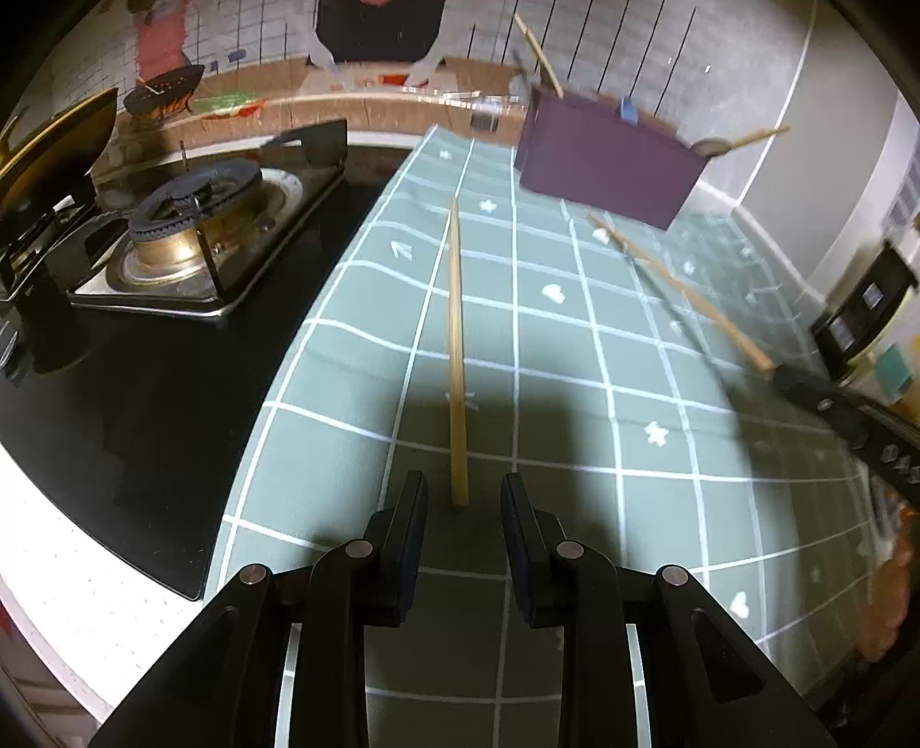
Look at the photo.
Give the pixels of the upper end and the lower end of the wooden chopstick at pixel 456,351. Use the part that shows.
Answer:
454,197 and 459,506
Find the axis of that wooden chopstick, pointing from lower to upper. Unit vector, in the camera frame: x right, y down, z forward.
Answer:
[-0.02, -0.81, 0.59]
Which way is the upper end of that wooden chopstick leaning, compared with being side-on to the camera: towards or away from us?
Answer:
away
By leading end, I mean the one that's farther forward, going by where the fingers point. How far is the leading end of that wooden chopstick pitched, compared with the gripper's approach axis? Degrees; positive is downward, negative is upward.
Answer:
-41
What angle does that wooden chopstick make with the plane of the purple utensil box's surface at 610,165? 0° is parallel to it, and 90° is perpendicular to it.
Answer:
87 degrees
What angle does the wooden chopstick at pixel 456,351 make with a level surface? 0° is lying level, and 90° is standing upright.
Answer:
0 degrees
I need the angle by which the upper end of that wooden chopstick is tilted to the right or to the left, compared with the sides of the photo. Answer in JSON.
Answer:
{"direction": "left", "degrees": 1}
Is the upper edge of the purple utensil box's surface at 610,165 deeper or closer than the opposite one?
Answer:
closer
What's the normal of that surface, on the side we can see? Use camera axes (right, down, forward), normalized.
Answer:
[-0.01, 0.83, -0.56]
